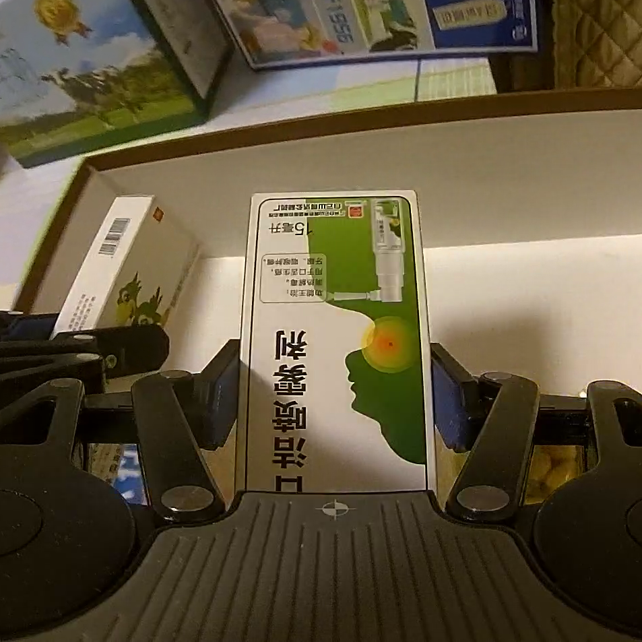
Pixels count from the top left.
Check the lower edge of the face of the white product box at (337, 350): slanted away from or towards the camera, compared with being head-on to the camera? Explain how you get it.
Normal (right, down, forward): (-0.07, -0.30, -0.95)
Result: towards the camera
